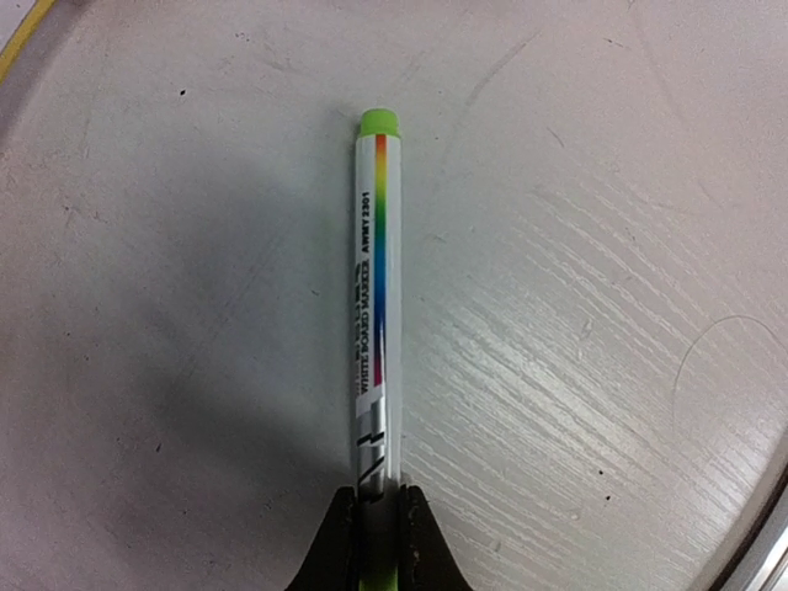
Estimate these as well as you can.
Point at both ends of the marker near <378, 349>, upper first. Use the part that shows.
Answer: <378, 108> and <380, 590>
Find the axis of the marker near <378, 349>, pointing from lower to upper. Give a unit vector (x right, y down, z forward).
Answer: x=-0.01, y=-0.99, z=0.10
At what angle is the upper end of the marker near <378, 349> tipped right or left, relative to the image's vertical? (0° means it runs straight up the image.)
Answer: 0°
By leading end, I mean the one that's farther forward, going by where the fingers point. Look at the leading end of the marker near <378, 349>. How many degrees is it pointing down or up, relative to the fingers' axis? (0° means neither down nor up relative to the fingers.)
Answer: 58° up
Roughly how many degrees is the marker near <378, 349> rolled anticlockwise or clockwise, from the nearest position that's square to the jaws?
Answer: 0°
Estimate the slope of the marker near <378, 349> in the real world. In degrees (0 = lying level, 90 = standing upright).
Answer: 2°
